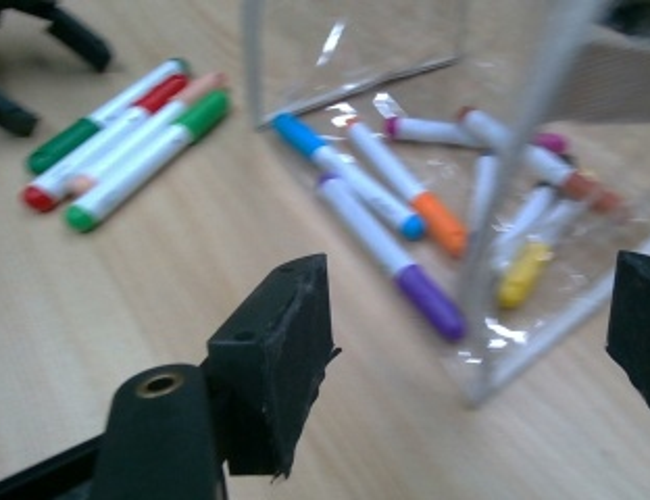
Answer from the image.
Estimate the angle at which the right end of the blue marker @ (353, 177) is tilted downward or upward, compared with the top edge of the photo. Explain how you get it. Ends: right (423, 234); left (276, 116)
Result: 39° down.
